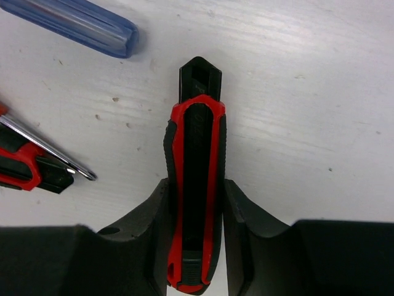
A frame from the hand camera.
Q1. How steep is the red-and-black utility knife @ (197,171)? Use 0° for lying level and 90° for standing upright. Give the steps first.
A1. Ends: upper (201,57); lower (193,294)
Axis, lower to upper (right, down, forward): x=0.03, y=-0.97, z=-0.25
Up: x=0.00, y=0.36, z=-0.93
Result: 7°

